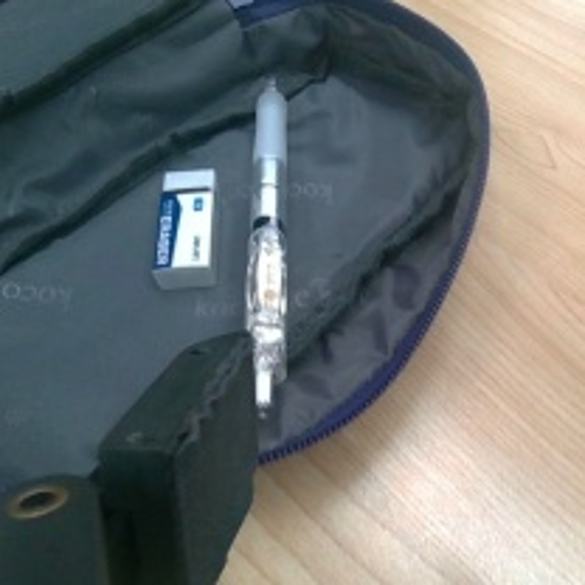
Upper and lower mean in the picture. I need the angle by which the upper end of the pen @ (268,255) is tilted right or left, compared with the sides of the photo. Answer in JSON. {"direction": "none", "degrees": 0}
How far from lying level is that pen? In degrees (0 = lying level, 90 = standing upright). 0 degrees
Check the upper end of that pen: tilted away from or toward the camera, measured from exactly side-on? Away
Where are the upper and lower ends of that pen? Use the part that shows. (269,79) and (268,420)
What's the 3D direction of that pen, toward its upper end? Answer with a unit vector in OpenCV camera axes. [-0.01, -0.81, 0.58]
